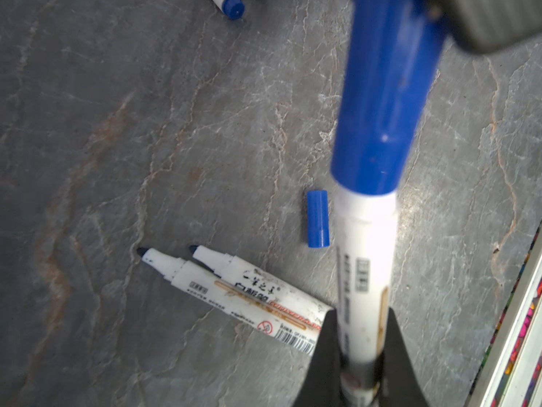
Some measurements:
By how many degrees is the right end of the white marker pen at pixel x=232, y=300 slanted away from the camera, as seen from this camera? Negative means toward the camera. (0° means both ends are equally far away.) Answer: 0
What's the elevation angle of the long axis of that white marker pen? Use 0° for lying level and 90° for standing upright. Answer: 1°.
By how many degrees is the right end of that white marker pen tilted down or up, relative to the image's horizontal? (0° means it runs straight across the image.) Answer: 28° down.
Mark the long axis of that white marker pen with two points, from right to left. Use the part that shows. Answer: x=316, y=345 and x=137, y=250
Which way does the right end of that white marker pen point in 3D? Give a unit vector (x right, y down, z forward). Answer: x=0.85, y=0.53, z=-0.06
